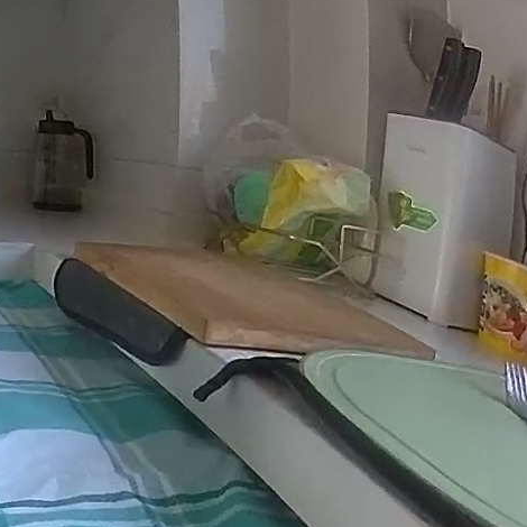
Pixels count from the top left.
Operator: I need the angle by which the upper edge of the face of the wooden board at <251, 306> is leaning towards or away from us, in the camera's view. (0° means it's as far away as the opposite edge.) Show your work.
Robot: Normal (right, down, forward): (0.16, -0.98, -0.14)
Result: Away by 78 degrees
